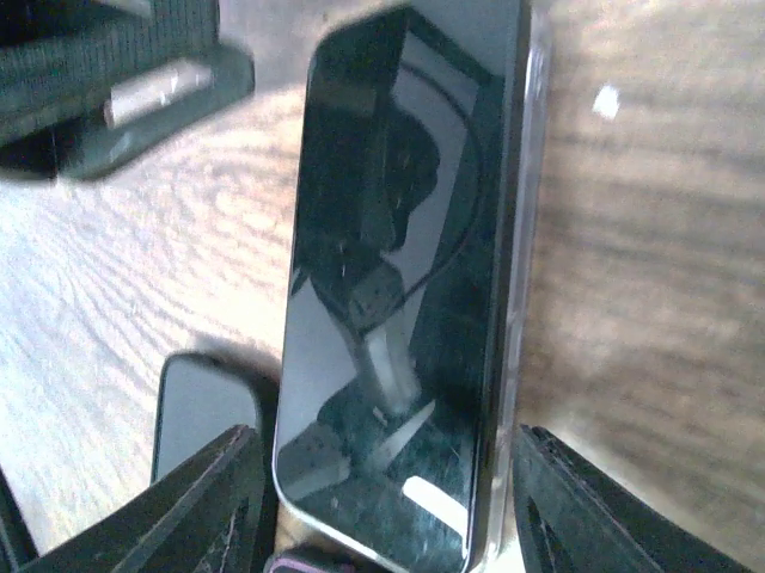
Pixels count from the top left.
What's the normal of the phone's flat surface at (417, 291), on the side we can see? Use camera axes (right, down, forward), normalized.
(-0.63, -0.04, -0.77)
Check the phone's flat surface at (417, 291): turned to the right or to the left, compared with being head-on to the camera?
To the left
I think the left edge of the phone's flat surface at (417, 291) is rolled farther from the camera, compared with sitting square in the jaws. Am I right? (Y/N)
Y
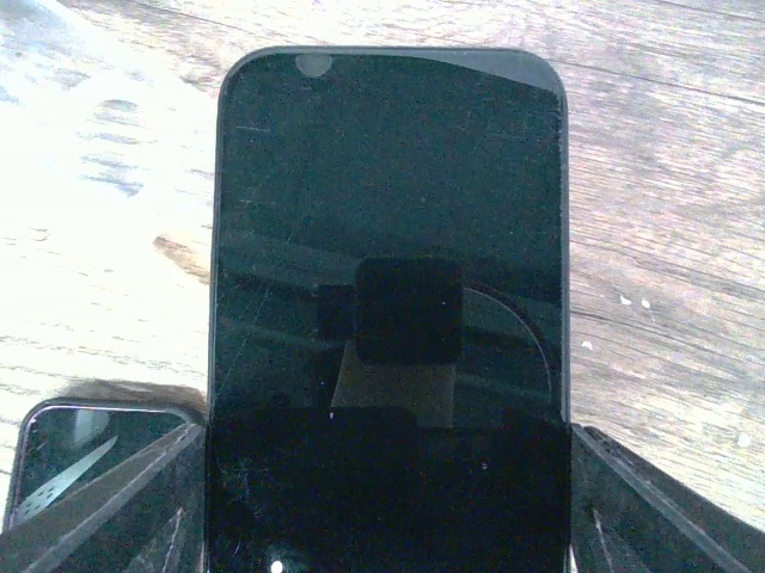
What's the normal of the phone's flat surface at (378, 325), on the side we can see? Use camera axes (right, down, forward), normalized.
(-0.01, -0.09, -1.00)
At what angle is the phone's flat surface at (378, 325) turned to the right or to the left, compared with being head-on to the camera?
1 deg to the left
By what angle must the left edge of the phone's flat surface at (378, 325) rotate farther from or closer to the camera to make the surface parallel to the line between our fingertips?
0 deg
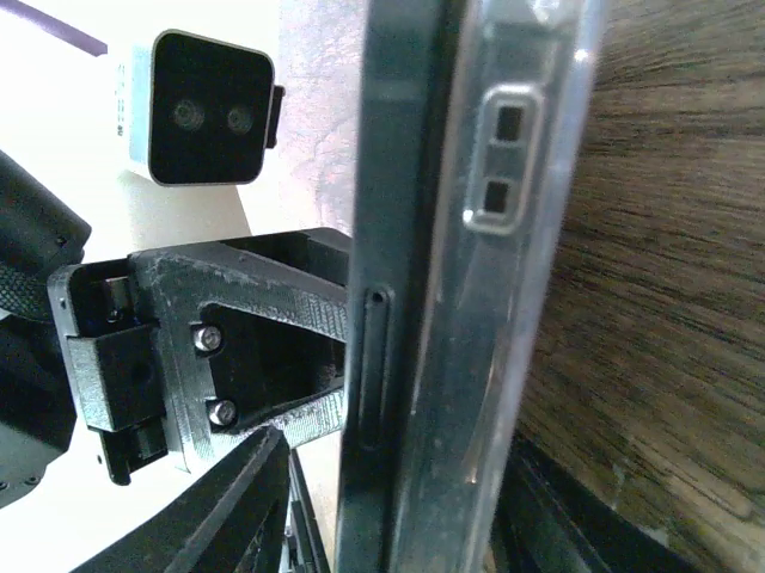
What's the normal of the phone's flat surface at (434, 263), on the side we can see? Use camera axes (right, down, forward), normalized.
(-0.38, 0.24, -0.89)
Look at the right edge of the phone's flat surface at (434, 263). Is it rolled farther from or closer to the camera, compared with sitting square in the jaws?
Closer to the camera
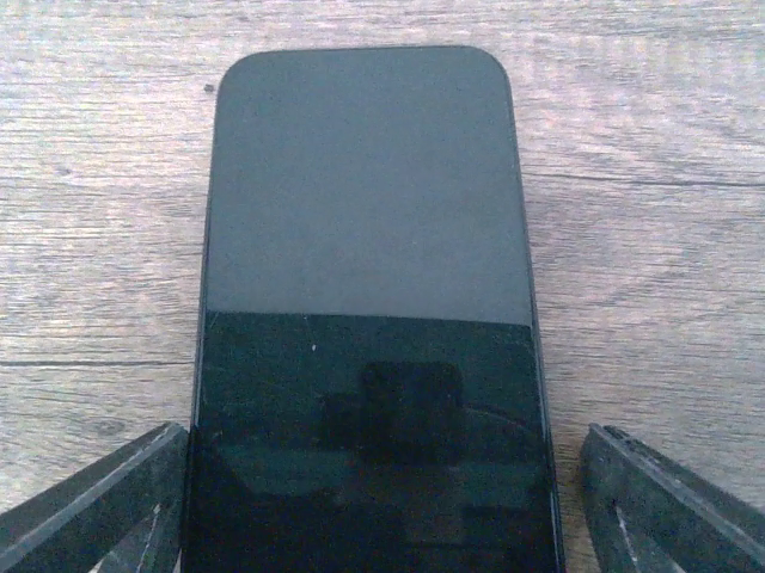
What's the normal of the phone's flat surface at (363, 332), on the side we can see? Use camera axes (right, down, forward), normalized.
(0.01, -0.24, -0.97)
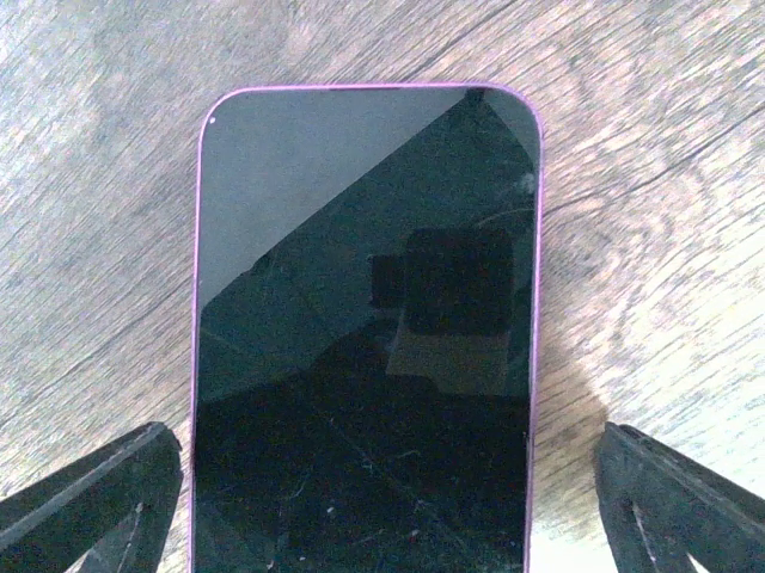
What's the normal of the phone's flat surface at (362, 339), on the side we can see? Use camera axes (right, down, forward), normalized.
(-0.11, 0.02, -0.99)
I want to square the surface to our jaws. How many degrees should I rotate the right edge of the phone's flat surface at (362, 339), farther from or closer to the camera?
Turn it 6 deg farther from the camera
